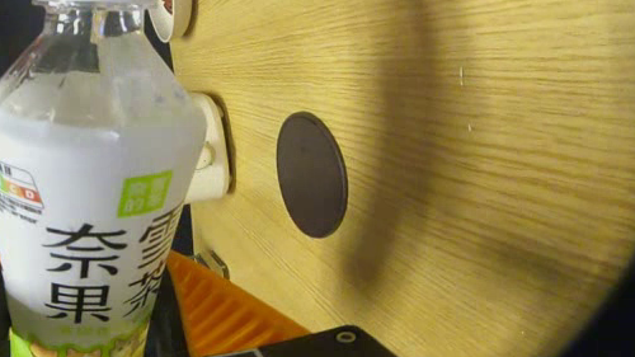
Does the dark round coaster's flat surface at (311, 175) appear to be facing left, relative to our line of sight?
Yes.
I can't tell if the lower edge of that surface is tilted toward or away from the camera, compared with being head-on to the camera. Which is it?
Away from the camera.
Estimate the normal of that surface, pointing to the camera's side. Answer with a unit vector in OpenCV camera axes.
(-0.79, 0.20, -0.58)
